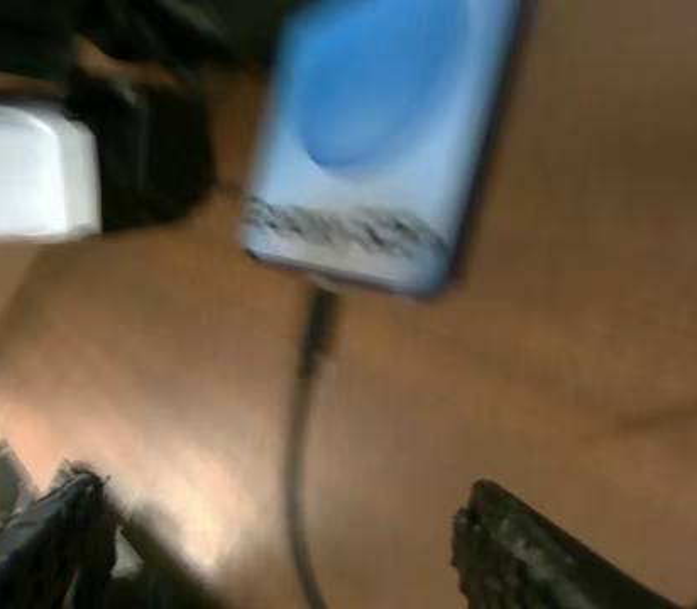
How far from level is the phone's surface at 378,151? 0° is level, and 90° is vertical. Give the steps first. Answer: Normal (right, down, forward): x=-0.66, y=-0.15, z=-0.74
Up: x=-0.49, y=-0.37, z=-0.79
Result: 16 deg.
